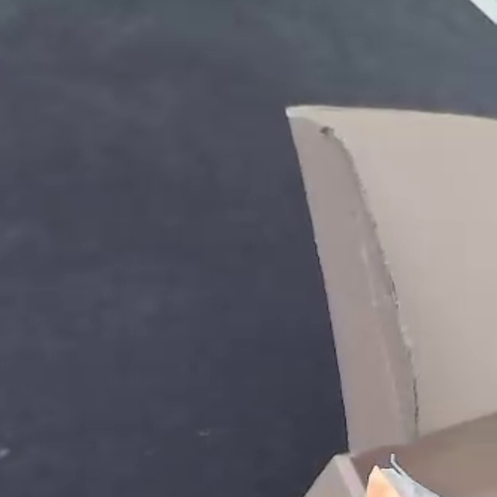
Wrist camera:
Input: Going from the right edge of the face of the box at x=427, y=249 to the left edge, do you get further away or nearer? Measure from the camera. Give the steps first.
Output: Normal (right, down, forward): x=0.46, y=-0.22, z=-0.86
Result: nearer
